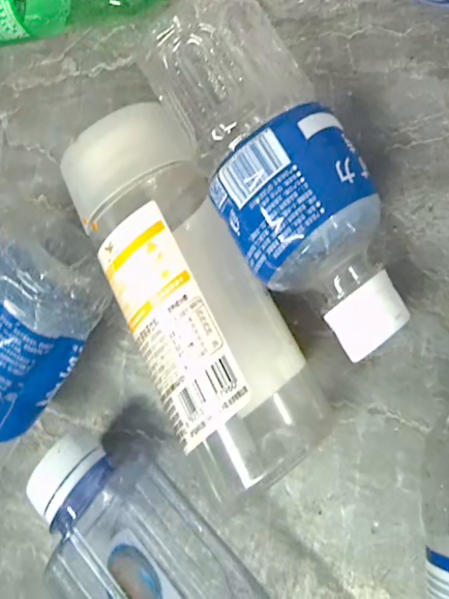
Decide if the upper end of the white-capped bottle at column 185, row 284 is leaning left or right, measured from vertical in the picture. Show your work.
Ends: upper column 105, row 116; lower column 278, row 479
Result: Left.
